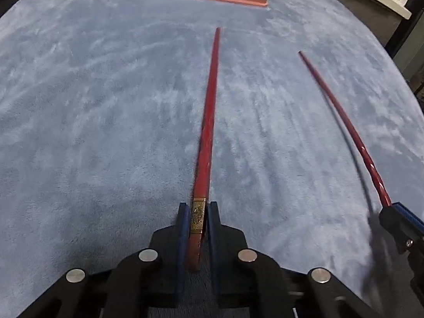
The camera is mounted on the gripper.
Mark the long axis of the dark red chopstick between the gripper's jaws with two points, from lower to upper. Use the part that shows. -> [192, 271] and [217, 27]
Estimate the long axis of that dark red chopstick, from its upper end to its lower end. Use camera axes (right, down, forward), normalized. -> (-0.07, 0.84, -0.54)
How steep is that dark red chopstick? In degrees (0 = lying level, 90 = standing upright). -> 4°
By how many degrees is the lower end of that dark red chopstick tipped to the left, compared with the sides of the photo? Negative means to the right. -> 6
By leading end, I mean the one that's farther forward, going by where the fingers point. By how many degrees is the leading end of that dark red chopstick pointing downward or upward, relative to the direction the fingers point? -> 39° upward
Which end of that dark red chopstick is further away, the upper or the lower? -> the upper end
